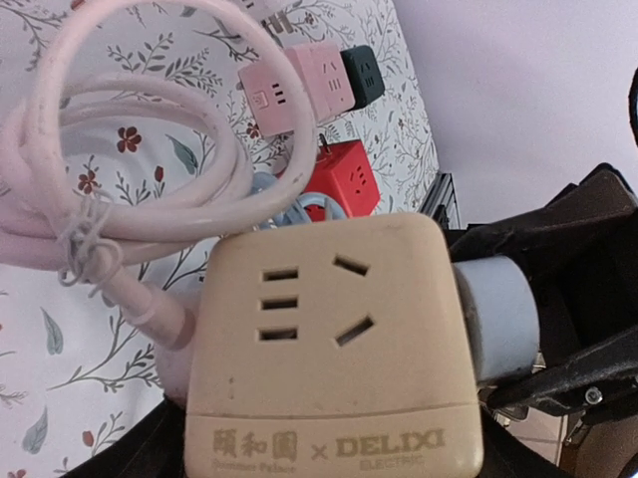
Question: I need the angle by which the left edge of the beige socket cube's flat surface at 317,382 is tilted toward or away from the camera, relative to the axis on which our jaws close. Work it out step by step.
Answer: Normal (right, down, forward): [-0.18, -0.54, -0.82]
Line between the fingertips: [1.00, 0.00, 0.01]
Result: 11 deg away

